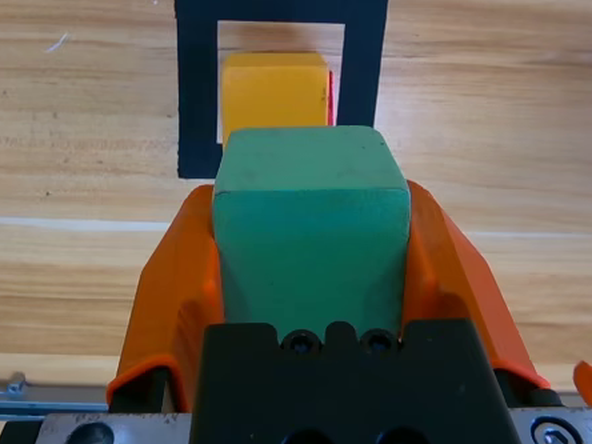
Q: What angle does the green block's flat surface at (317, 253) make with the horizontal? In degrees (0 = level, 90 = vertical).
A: 2°
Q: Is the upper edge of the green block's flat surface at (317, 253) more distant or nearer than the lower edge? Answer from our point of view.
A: nearer
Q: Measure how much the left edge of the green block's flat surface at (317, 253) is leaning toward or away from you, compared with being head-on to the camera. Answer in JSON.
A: {"direction": "toward", "degrees": 4}
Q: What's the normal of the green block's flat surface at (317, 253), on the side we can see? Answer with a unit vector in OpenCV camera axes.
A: [0.03, 0.41, -0.91]
